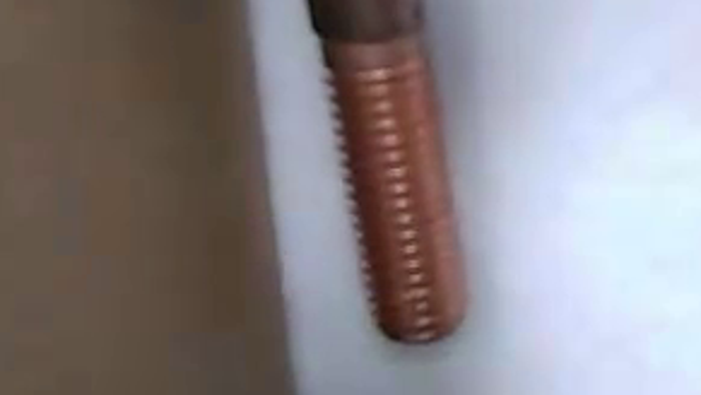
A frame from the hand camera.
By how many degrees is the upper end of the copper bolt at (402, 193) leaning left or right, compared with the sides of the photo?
Left by 10 degrees
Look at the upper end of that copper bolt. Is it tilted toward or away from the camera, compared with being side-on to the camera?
Toward
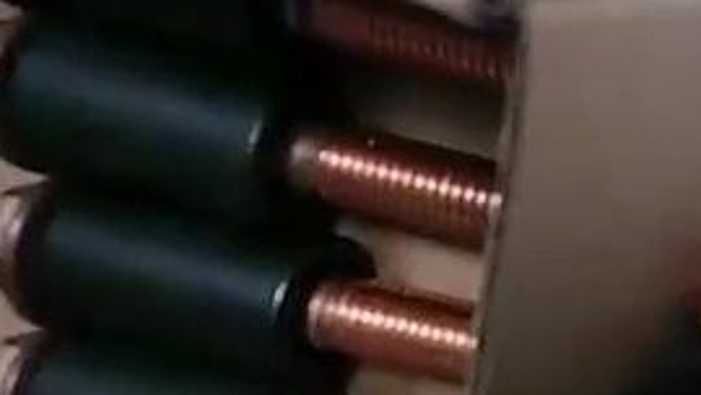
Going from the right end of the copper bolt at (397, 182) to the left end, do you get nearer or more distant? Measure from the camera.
More distant
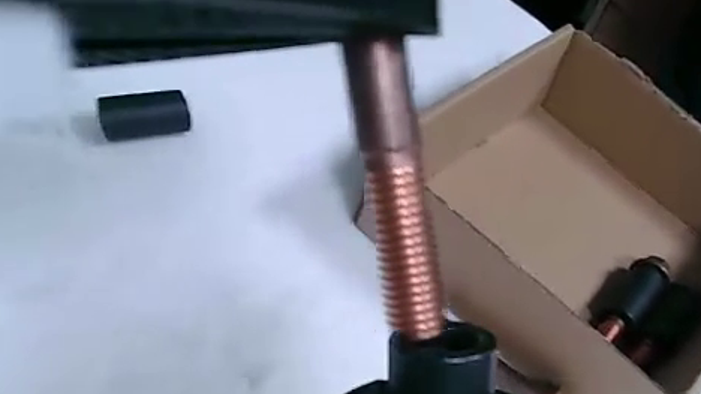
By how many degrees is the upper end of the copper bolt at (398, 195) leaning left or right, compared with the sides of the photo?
Left by 9 degrees
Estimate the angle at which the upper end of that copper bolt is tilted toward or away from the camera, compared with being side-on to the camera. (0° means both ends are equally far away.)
Toward by 7 degrees
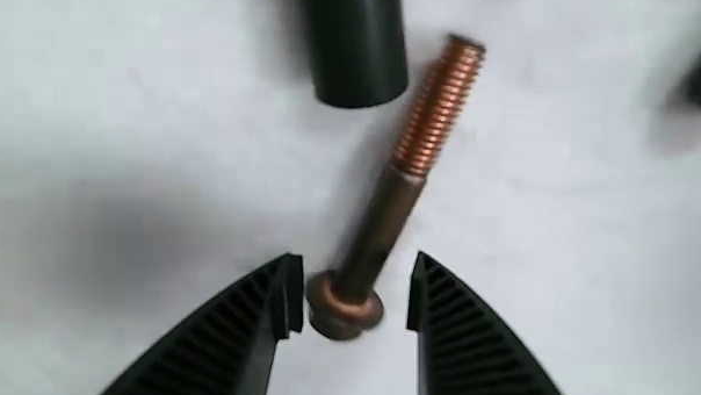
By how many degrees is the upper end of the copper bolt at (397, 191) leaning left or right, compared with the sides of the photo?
Right by 25 degrees
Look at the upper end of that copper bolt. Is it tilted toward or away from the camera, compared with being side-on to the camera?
Toward
